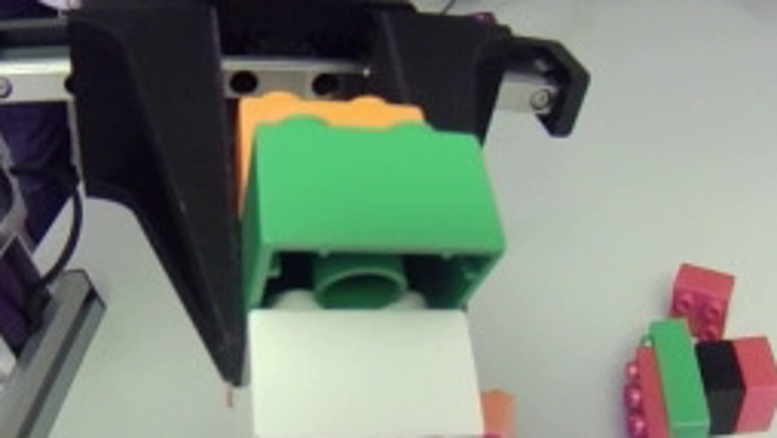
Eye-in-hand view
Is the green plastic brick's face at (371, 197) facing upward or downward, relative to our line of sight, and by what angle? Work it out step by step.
Normal (right, down, forward): (0.23, -0.55, -0.80)
Result: Up by 36 deg.
